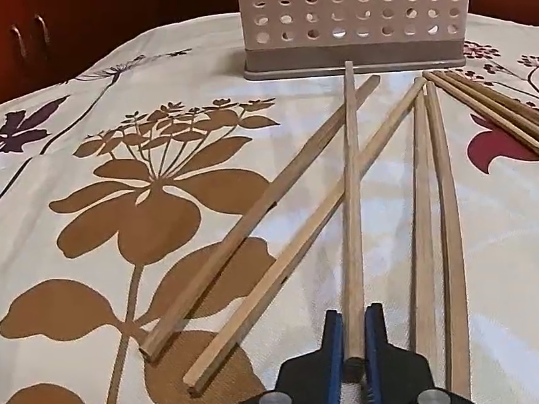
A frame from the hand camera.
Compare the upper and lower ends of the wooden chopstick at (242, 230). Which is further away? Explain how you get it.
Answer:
Ends: lower (143, 356); upper (348, 109)
Axis, upper to lower (right, down, forward): [-0.50, 0.59, -0.64]
Result: upper
